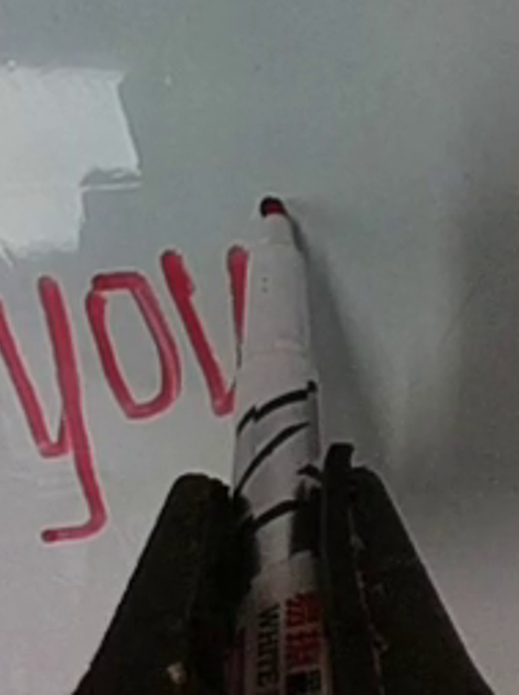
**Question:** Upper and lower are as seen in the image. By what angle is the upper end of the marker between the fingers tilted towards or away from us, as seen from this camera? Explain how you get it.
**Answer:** Ends: upper (275, 198); lower (280, 693)
Axis, lower to upper (right, down, forward): x=0.01, y=-0.56, z=0.83
Result: away by 55 deg

